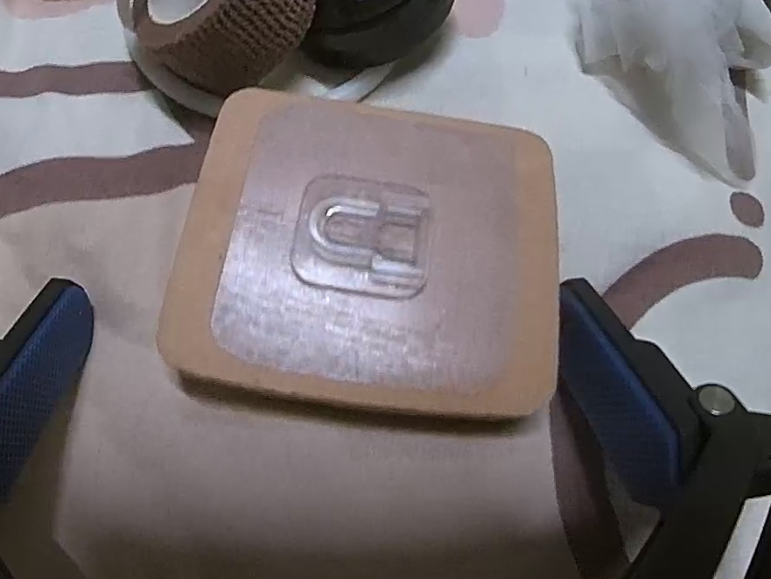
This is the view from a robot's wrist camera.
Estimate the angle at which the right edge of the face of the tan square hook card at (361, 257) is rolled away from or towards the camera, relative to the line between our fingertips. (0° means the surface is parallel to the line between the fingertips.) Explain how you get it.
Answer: Normal (right, down, forward): (0.11, -0.28, -0.95)
Line between the fingertips: (0.99, -0.02, 0.14)
Result: 1° towards
